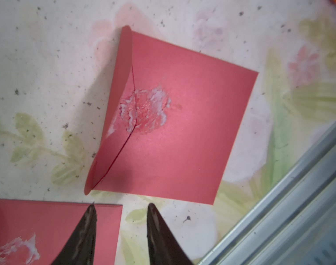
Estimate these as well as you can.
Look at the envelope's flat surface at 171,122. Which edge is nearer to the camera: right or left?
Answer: The left edge.
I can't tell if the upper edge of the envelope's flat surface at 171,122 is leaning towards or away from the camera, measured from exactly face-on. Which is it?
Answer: Towards.
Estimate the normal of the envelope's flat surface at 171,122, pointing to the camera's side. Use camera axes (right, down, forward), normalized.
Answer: [0.40, 0.23, -0.89]
